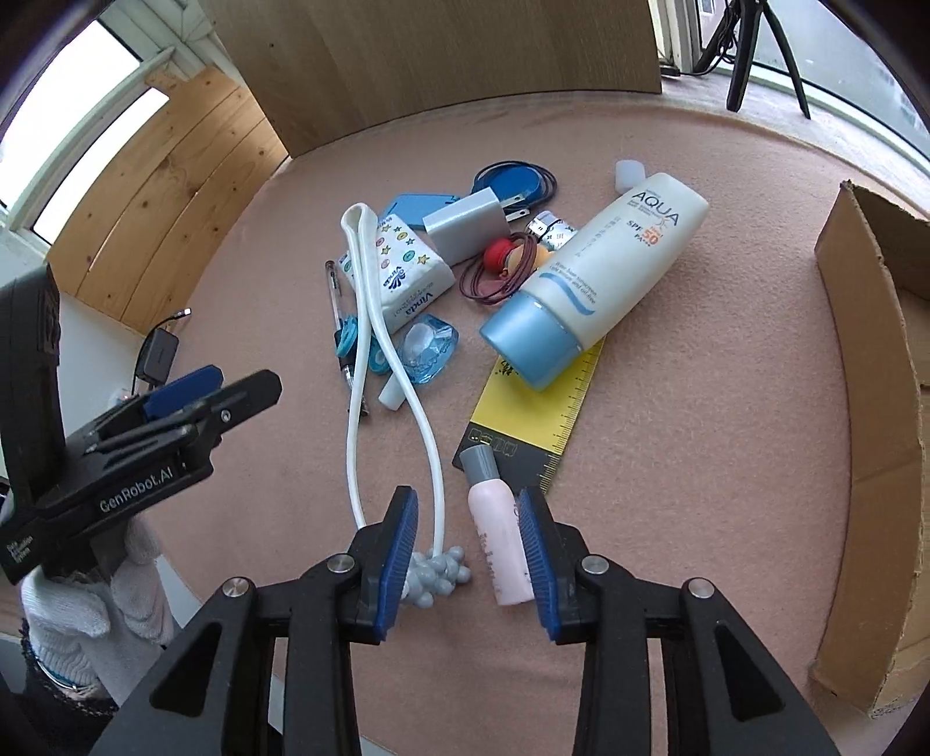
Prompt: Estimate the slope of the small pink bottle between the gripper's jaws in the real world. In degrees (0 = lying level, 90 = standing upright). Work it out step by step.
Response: Ends: upper (475, 445); lower (518, 604)
Axis, lower to upper (right, down, forward): [-0.23, -0.79, 0.56]
Up: [-0.34, -0.38, -0.86]
Result: 6 deg

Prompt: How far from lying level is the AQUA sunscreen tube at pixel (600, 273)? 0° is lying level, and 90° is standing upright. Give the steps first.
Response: Ends: upper (688, 181); lower (510, 367)
Axis, lower to upper (right, down, forward): [0.69, -0.72, -0.08]
Up: [-0.34, -0.38, -0.86]
Result: 7 deg

